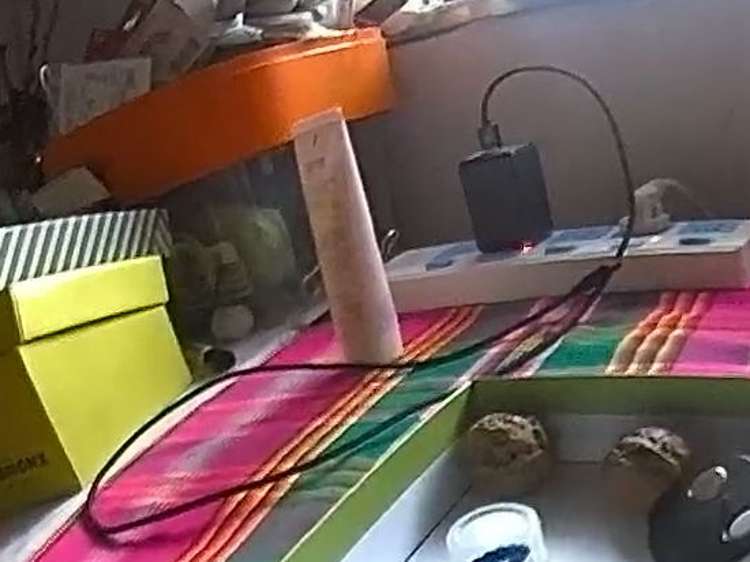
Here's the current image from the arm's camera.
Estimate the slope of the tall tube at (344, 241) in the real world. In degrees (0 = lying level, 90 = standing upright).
85 degrees
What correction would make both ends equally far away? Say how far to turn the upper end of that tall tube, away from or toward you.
Turn it 5 degrees away from me
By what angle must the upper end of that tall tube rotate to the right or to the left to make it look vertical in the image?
Turn it 13 degrees right
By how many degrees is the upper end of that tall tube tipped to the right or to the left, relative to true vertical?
3 degrees right
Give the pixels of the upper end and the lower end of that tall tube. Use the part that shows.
(316, 114) and (375, 370)
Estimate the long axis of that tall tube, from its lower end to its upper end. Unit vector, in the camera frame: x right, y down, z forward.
(-0.24, -0.96, -0.14)
